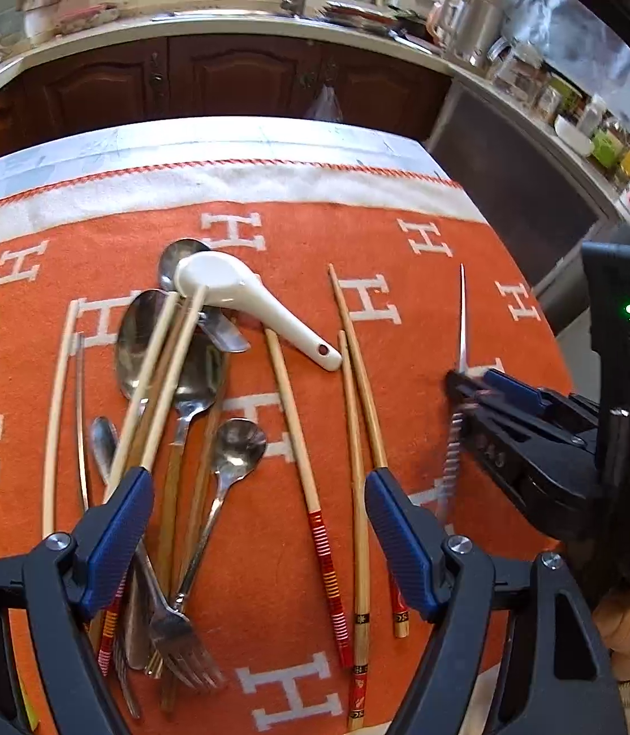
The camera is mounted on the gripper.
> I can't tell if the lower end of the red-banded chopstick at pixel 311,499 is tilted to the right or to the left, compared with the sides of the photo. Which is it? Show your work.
Ends: lower 348,668; upper 269,328
Result: right
